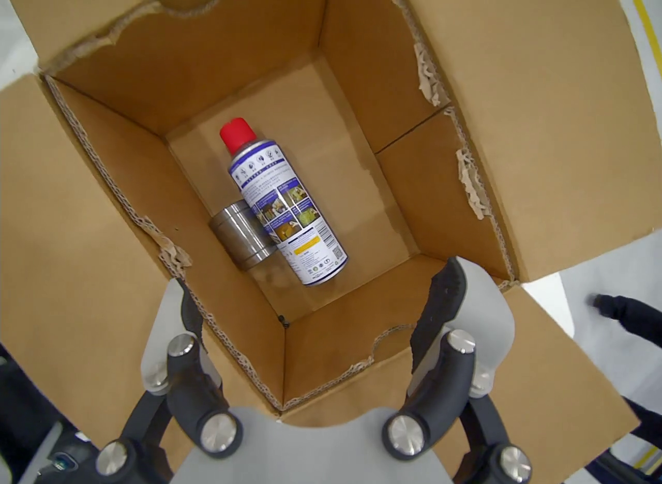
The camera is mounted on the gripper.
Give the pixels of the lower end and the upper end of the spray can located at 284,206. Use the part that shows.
331,278 and 229,122
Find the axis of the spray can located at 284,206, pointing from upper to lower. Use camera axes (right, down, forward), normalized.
(0.53, 0.84, 0.14)
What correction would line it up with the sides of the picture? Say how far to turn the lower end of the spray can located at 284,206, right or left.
Turn it 33° left
